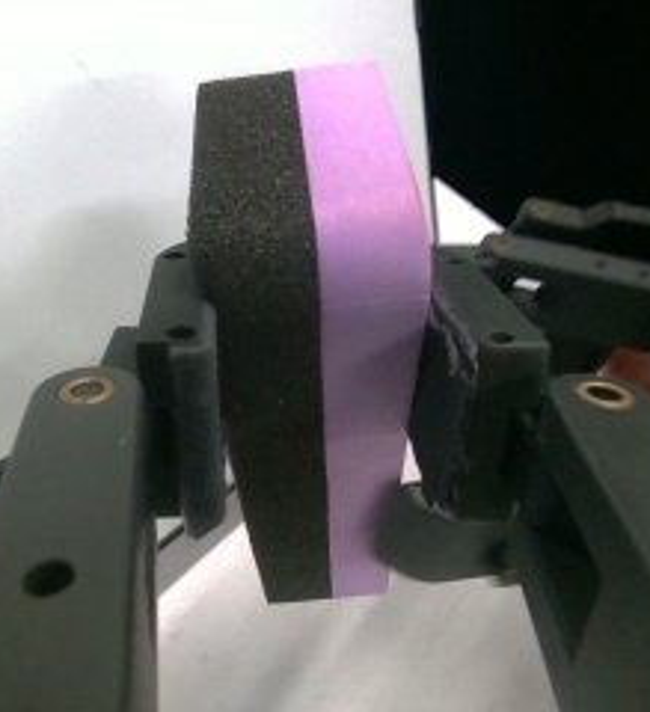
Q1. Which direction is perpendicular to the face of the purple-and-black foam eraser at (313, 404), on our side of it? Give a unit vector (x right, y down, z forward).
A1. [0.12, 0.56, -0.82]

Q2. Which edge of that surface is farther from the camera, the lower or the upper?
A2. lower

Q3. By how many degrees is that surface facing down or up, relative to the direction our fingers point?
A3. 17 degrees down

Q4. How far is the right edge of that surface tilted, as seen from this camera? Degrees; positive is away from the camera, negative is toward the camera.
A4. 7

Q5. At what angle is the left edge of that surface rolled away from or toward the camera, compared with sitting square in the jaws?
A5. 3 degrees toward

